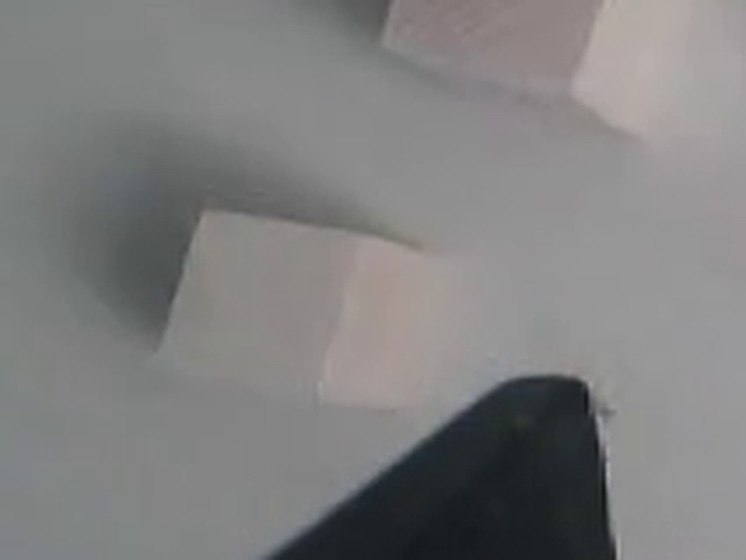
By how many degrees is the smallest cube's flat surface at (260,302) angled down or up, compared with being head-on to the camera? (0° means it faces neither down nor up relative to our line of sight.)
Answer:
Up by 7°
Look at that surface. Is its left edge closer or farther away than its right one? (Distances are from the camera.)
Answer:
Farther away
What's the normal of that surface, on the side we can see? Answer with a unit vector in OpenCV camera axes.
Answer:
[-0.45, -0.12, -0.89]
